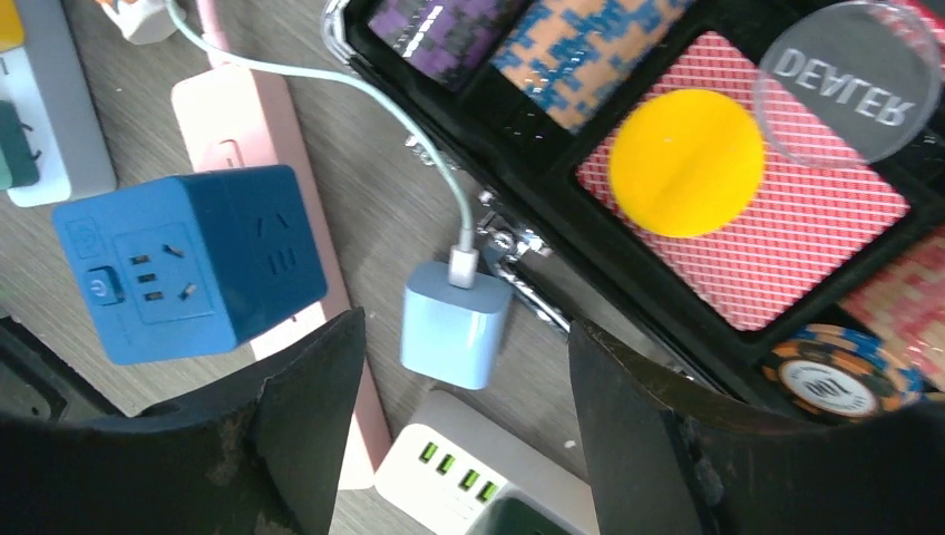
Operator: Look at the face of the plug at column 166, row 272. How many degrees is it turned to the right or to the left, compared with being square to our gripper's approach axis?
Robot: To the left by 16 deg
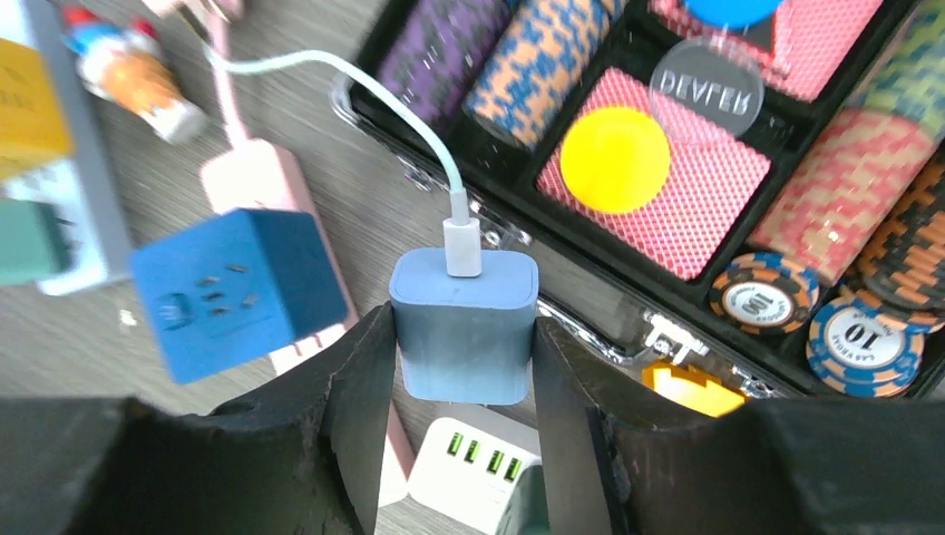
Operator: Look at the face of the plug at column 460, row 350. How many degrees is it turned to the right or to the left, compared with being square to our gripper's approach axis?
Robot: To the left by 6 deg
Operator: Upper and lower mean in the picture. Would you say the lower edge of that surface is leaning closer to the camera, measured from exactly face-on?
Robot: No
